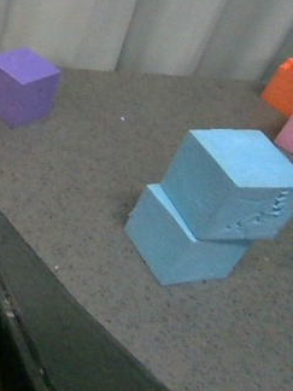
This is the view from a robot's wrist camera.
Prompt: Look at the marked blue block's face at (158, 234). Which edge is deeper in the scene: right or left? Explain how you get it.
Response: Normal (right, down, forward): [-0.81, 0.12, -0.58]
Result: The left edge.

